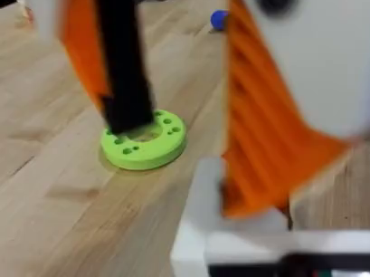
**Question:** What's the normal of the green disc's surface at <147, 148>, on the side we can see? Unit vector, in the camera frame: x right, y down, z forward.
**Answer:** (-0.06, -0.74, -0.67)

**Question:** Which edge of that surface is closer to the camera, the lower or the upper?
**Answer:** Lower

